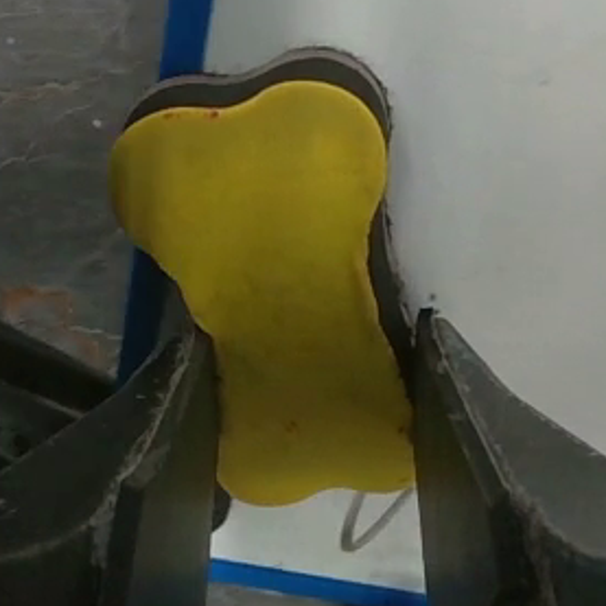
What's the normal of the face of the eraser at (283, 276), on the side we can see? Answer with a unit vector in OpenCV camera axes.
x=-0.03, y=0.51, z=-0.86
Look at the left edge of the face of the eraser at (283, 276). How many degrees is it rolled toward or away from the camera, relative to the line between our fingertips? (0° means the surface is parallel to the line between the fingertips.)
0 degrees
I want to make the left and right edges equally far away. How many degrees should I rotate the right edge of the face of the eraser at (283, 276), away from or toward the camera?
Turn it 3 degrees away from the camera
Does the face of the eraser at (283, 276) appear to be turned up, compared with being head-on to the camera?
No
